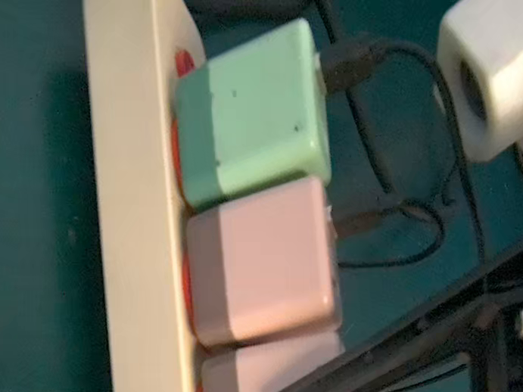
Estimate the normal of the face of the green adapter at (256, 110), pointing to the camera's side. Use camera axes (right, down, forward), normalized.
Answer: (-0.20, -0.48, -0.86)
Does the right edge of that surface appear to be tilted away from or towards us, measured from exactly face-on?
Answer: towards
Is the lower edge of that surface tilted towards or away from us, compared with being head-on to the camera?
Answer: towards
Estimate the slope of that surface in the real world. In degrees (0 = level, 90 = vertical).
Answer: 55 deg
